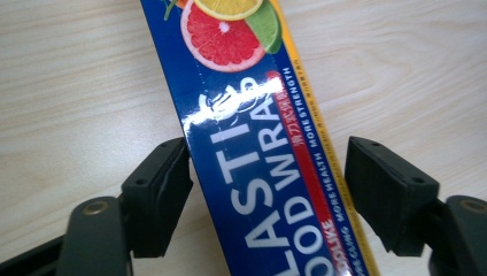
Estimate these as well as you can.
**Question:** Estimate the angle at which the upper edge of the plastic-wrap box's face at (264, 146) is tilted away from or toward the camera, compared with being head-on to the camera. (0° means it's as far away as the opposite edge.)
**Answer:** 3 deg away from the camera

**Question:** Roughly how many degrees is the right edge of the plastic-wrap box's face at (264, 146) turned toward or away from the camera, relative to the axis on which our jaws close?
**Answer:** 6 deg away from the camera

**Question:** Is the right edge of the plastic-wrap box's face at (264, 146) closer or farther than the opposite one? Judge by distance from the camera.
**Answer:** Farther

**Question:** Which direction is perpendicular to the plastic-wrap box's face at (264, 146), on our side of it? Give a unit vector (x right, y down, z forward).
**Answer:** x=0.10, y=-0.09, z=-0.99

